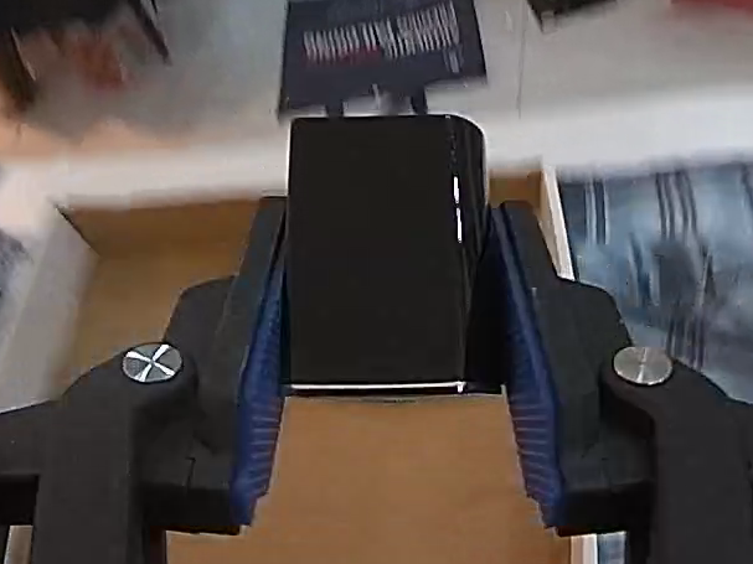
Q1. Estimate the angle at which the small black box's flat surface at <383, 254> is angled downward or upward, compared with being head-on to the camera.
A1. Upward by 12 degrees.

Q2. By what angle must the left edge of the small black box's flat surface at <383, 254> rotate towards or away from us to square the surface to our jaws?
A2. Turn it towards us by 1 degree.

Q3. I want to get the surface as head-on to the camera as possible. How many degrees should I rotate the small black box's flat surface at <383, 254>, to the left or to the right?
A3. Turn it to the right by 1 degree.

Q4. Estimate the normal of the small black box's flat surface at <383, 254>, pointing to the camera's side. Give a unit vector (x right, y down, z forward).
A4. x=-0.03, y=-0.18, z=-0.98

